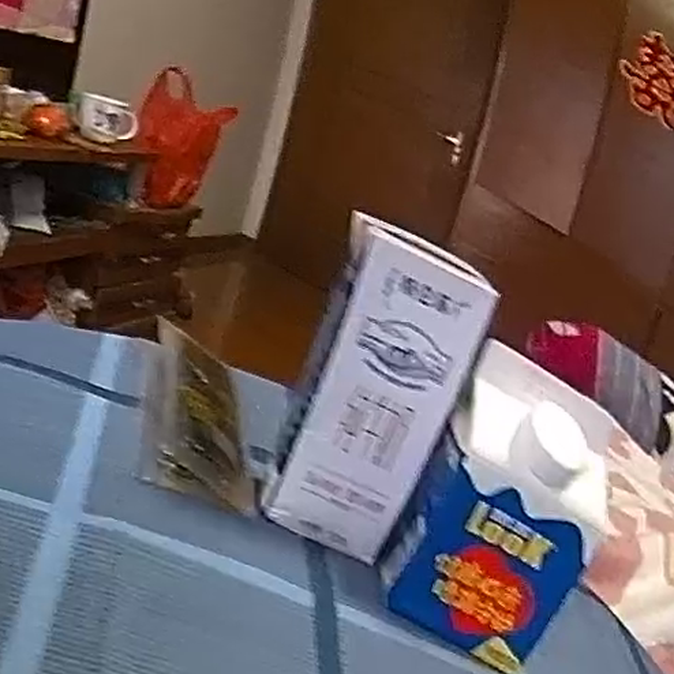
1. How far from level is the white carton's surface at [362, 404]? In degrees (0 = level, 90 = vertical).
90°
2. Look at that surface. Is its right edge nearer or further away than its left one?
further away
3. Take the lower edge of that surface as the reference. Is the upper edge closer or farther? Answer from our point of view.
closer
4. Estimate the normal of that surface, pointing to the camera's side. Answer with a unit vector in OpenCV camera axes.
x=0.12, y=0.31, z=-0.94
